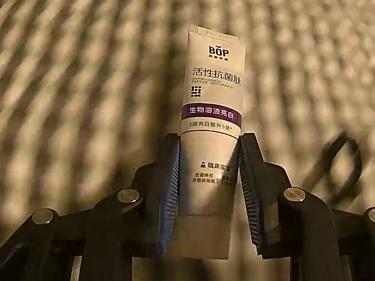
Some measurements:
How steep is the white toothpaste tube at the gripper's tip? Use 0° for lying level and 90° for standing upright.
8 deg
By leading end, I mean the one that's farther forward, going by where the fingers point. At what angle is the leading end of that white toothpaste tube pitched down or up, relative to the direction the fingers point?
Up by 45 deg
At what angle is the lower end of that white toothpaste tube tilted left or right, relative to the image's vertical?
Left by 4 deg
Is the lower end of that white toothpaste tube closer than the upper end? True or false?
True
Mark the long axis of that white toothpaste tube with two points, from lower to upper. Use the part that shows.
<201, 259> and <216, 27>
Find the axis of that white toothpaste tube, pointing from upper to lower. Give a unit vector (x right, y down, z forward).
[-0.09, 0.96, -0.26]
